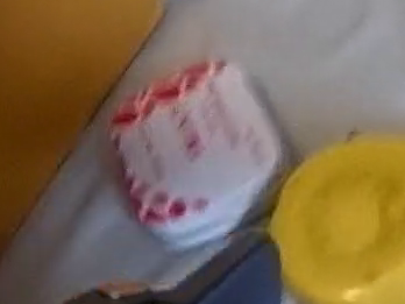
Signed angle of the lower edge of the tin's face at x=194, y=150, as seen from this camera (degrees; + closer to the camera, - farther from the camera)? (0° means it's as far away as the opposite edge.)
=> 40
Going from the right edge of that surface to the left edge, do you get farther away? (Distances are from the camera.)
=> yes
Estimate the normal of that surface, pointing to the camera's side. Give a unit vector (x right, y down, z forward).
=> x=-0.33, y=-0.60, z=-0.73
